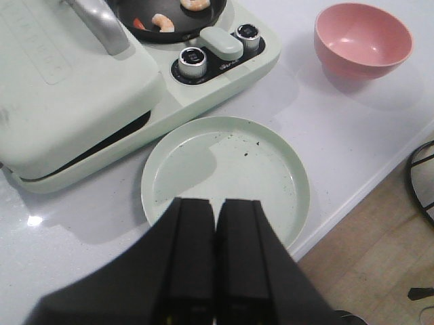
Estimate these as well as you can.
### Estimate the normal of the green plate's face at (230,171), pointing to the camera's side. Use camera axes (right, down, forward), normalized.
x=0.07, y=-0.50, z=-0.86

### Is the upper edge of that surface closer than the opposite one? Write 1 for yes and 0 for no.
0

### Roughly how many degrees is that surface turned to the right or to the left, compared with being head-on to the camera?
to the right by 7 degrees

